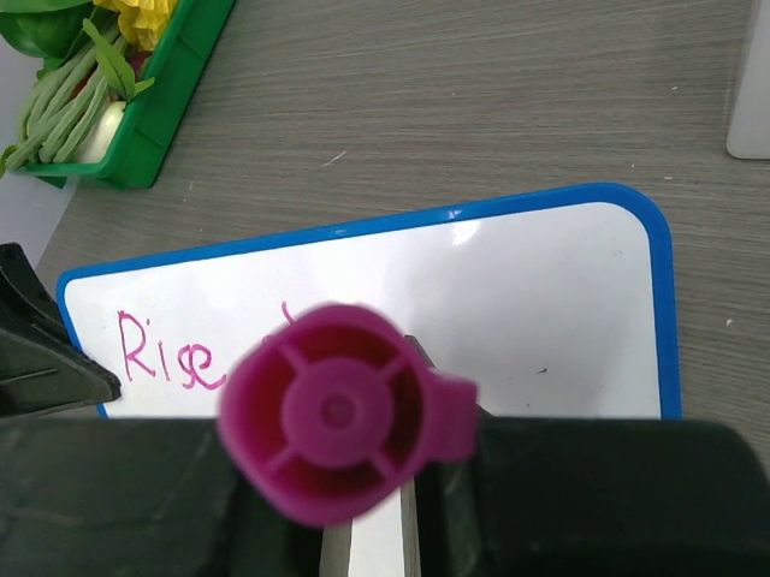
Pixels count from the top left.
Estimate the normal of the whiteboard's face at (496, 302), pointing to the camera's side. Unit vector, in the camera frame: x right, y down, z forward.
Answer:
x=-0.42, y=0.23, z=-0.88
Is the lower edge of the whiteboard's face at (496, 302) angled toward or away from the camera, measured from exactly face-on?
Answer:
Away.
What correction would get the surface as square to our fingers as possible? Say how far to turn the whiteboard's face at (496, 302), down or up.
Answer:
Turn it 35° down.
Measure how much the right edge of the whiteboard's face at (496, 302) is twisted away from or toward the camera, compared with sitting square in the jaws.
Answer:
25° toward.
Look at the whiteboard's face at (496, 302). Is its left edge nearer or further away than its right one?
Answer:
Further away.
